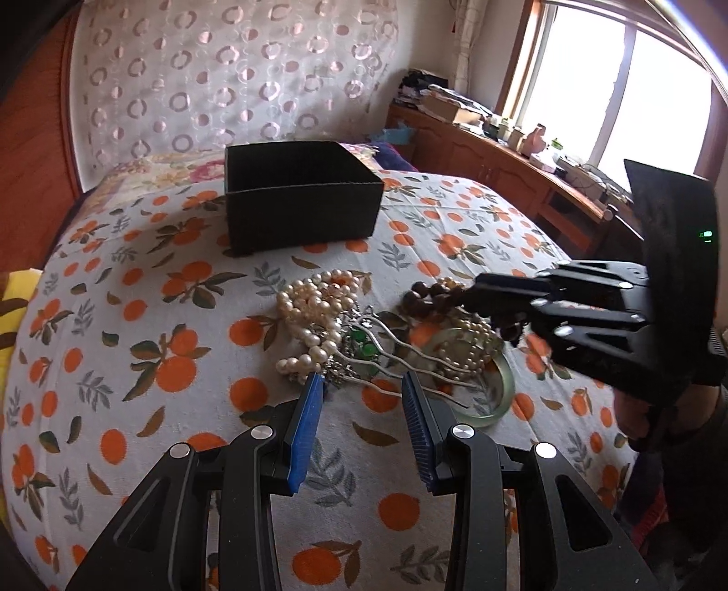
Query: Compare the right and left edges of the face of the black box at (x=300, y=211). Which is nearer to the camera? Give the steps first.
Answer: Normal (right, down, forward): x=0.40, y=0.71, z=-0.58
Result: left
